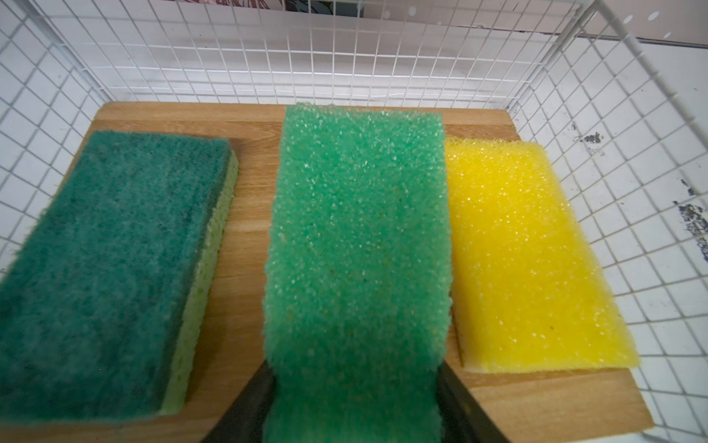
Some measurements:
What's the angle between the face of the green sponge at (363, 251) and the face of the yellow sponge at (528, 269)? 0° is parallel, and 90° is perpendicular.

8°

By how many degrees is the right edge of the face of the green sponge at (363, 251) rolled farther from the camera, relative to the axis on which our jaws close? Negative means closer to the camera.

3

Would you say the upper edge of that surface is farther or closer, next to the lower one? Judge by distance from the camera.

farther

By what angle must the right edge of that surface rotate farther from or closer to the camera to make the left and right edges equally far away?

turn it 6° closer to the camera

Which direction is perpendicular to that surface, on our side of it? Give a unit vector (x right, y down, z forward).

[0.07, -0.31, -0.95]

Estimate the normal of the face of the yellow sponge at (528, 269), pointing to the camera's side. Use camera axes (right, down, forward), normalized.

[0.08, -0.43, -0.90]

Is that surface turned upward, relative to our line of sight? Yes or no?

yes

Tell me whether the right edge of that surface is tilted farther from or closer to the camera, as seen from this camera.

farther

